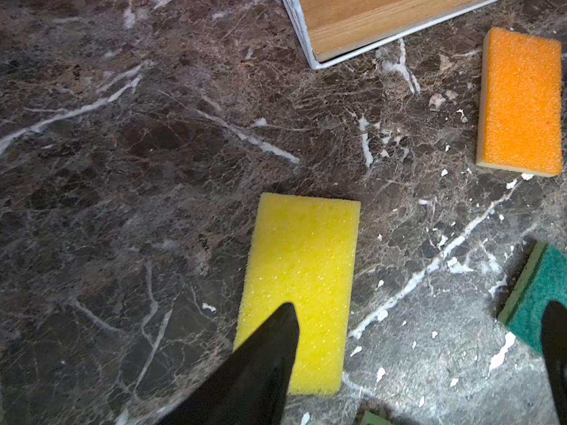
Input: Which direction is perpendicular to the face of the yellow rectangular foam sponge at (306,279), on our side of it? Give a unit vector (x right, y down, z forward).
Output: x=-0.20, y=-0.03, z=-0.98
